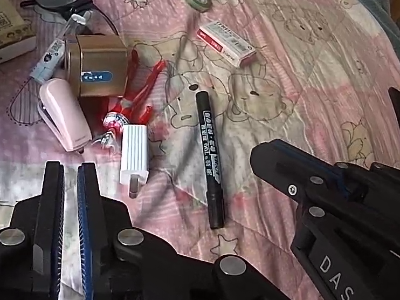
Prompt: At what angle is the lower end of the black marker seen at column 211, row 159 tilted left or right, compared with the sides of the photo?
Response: right by 6°

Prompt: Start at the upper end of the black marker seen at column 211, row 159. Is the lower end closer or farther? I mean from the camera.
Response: closer

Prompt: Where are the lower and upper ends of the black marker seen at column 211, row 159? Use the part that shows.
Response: column 217, row 229 and column 202, row 90

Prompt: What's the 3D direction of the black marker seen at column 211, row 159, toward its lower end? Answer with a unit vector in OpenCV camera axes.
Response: (0.11, 0.92, -0.39)

